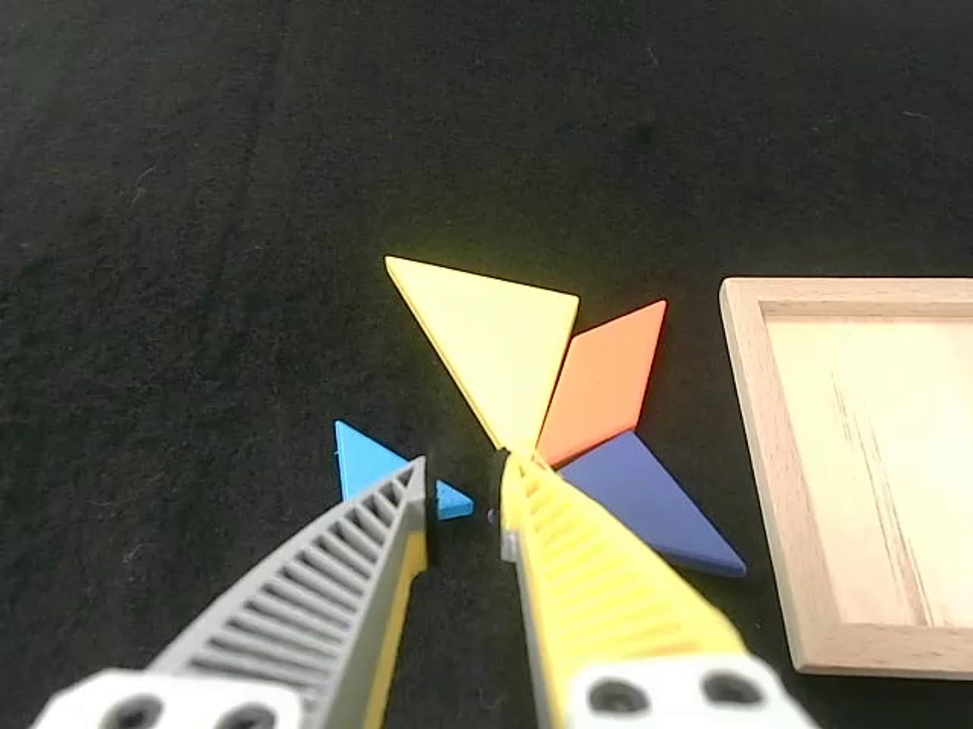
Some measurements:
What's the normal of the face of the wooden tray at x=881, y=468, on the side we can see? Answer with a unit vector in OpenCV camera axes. [0.00, -0.54, -0.84]
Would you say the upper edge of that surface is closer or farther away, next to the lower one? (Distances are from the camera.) Farther away.
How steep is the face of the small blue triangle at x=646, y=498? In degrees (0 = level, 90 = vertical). 3°.
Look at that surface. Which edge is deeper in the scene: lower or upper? The upper edge.
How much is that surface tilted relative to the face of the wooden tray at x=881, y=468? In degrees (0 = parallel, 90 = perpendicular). 3°.
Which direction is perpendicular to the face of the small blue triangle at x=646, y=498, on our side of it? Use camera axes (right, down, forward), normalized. [0.04, -0.56, -0.82]
